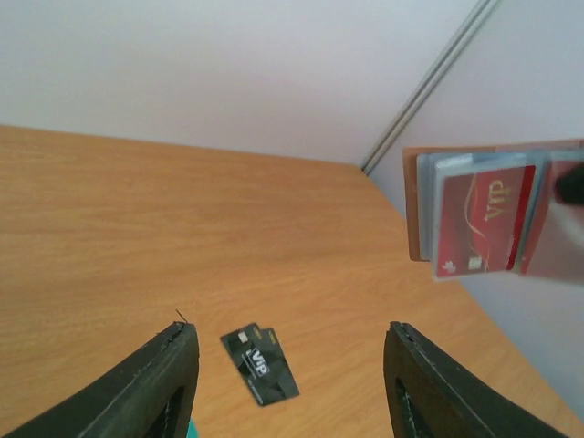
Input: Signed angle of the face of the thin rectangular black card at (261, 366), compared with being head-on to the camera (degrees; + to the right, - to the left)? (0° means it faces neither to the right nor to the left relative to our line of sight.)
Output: 26
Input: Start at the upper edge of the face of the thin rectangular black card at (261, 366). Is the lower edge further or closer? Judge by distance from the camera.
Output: closer
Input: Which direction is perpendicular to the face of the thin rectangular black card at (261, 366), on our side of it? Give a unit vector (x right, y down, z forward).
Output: (0.46, -0.70, -0.56)
